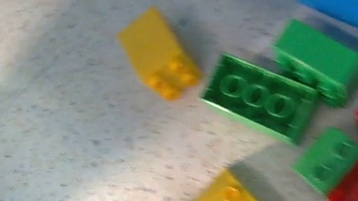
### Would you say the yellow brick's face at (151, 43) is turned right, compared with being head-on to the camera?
no

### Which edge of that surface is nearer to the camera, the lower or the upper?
the lower edge

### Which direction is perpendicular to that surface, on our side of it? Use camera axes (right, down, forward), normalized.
[-0.48, -0.34, -0.81]

